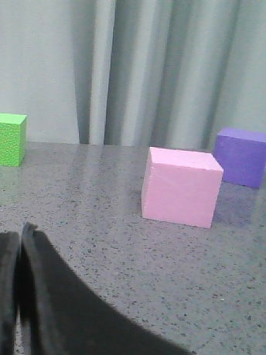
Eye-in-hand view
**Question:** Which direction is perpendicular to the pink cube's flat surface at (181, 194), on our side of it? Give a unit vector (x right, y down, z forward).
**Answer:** [-0.02, 0.33, -0.94]

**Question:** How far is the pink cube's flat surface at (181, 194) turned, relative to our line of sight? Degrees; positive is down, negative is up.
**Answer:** 22

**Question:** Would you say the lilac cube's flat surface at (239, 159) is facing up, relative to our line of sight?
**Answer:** No

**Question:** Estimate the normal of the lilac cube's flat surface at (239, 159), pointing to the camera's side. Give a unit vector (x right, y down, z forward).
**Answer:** [-0.34, 0.27, -0.90]

